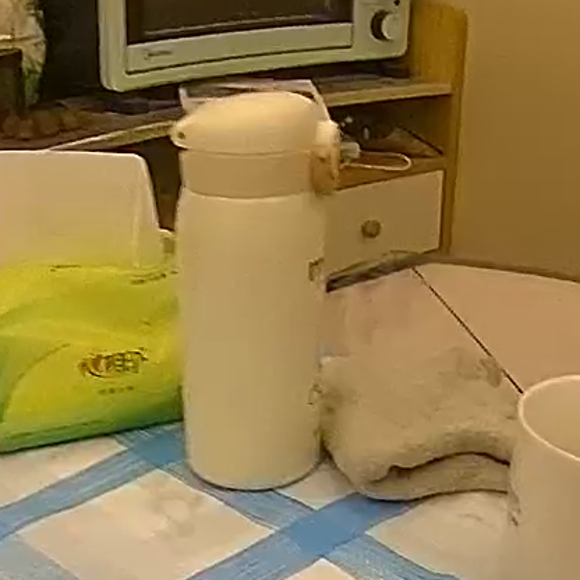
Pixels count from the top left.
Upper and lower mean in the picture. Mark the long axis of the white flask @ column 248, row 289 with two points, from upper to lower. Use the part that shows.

column 244, row 92 and column 255, row 488

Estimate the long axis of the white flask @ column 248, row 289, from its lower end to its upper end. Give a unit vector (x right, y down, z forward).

[-0.02, -0.94, -0.33]

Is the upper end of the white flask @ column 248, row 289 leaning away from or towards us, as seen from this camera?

towards

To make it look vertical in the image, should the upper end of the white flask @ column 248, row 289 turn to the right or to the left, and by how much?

turn it right by 2 degrees

